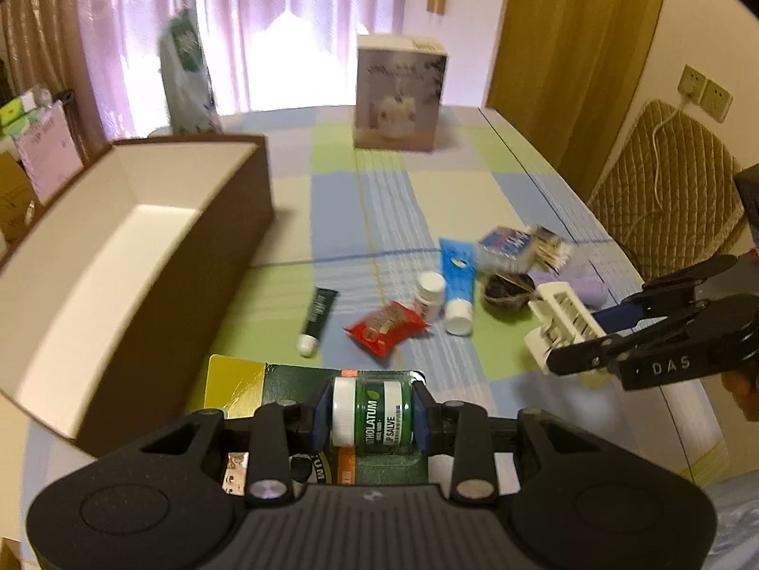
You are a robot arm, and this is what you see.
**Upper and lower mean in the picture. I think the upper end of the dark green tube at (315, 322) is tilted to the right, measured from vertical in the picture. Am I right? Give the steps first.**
Ends: upper (328, 287); lower (303, 357)
Result: Yes

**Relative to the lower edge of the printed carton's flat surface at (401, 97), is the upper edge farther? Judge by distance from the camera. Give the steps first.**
Normal (right, down, forward): x=0.05, y=0.78, z=-0.63
Result: No

